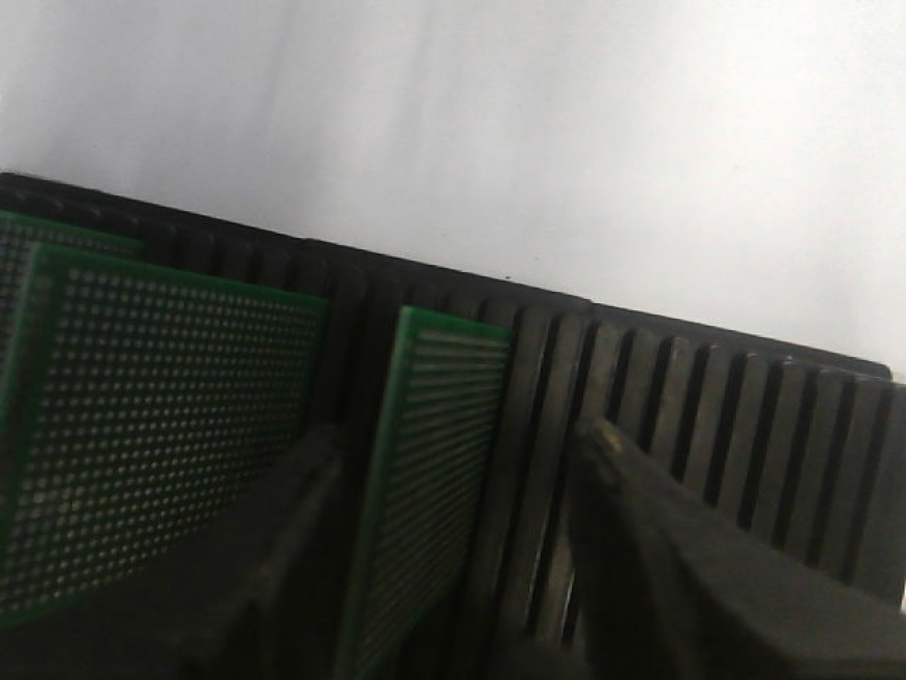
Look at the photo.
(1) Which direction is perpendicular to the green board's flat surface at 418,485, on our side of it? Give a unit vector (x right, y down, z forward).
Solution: (0.93, 0.20, -0.30)
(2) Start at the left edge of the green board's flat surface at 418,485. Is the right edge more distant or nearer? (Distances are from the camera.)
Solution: more distant
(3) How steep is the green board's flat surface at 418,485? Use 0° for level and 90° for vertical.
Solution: 72°
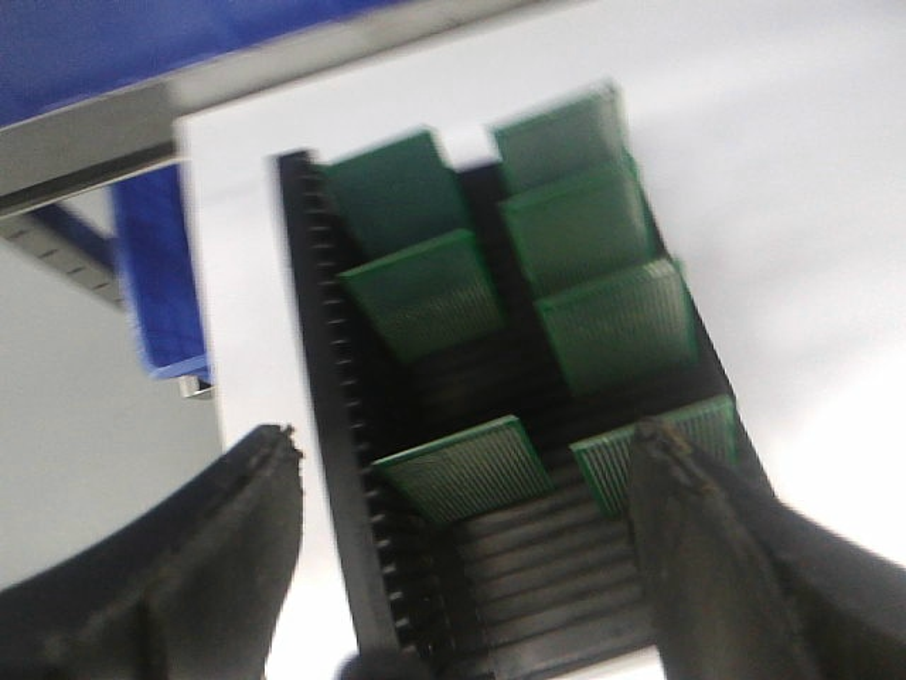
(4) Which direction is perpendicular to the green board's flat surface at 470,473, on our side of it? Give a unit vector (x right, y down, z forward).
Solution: (0.20, 0.76, -0.62)
